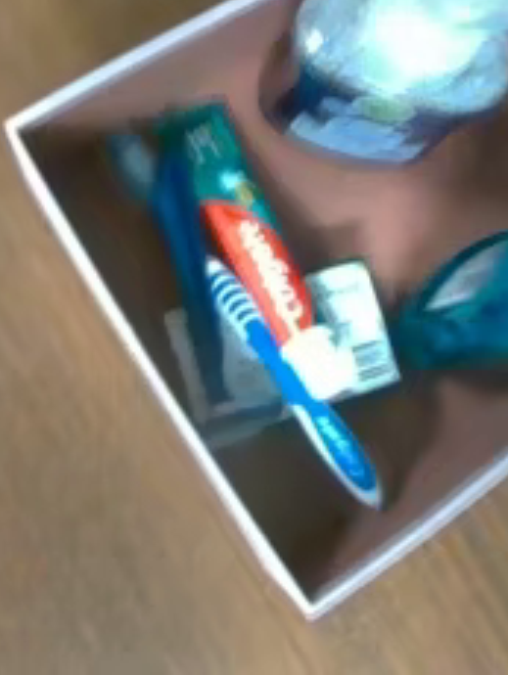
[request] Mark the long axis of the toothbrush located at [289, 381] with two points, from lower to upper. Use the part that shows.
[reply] [380, 506] and [203, 262]
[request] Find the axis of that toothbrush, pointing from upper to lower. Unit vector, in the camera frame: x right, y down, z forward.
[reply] x=0.58, y=0.79, z=-0.19
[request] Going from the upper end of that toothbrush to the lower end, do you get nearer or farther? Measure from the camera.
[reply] nearer
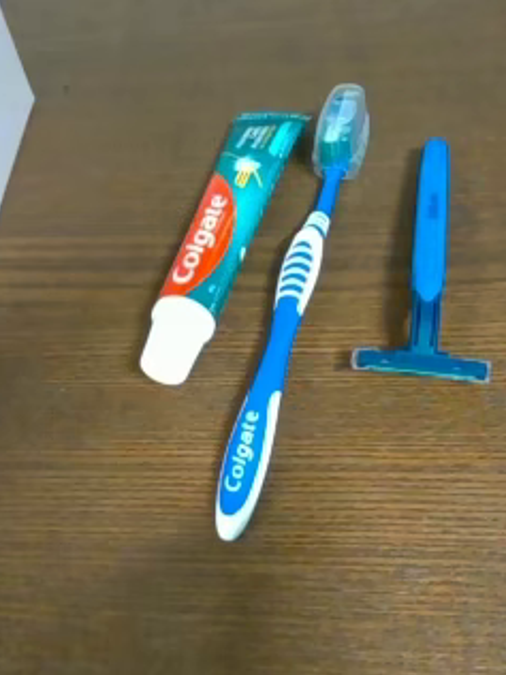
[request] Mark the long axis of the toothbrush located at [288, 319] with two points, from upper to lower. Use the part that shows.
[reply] [360, 86] and [220, 538]
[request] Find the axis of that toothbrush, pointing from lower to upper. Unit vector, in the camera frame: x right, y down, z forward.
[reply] x=0.27, y=-0.79, z=0.55
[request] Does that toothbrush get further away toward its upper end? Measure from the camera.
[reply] yes
